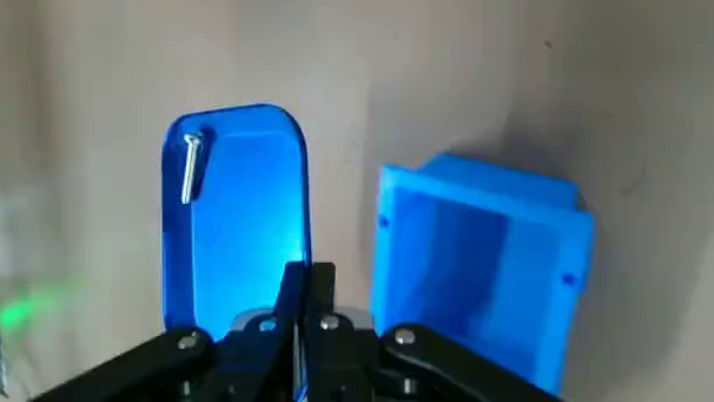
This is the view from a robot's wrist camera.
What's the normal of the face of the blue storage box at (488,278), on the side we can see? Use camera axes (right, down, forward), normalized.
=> [-0.50, 0.34, -0.80]
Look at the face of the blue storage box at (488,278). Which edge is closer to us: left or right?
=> The right edge
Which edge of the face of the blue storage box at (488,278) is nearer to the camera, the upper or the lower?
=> The upper edge
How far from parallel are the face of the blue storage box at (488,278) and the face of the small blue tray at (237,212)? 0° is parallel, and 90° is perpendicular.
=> 24 deg
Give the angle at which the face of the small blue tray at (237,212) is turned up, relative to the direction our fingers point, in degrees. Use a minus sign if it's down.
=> 8
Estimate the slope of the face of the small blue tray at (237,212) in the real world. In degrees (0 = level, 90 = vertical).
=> 23 deg
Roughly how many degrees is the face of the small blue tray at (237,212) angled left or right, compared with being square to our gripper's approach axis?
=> 13 deg left
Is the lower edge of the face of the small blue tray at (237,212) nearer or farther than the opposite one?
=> Farther
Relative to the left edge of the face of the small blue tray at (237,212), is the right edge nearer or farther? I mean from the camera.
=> Nearer
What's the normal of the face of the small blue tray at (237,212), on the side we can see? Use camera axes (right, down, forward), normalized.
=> [-0.19, 0.14, -0.97]
